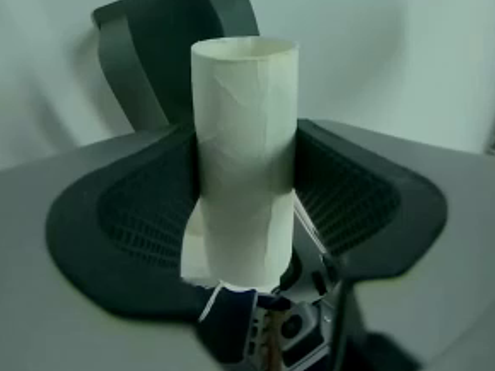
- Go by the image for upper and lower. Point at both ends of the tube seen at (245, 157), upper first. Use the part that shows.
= (241, 37) and (250, 294)
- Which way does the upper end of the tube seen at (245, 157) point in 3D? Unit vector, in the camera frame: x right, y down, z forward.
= [-0.02, -0.74, -0.67]
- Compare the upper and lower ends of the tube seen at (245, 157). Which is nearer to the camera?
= upper
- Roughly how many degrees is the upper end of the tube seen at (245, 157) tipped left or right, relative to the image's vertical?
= left by 2 degrees
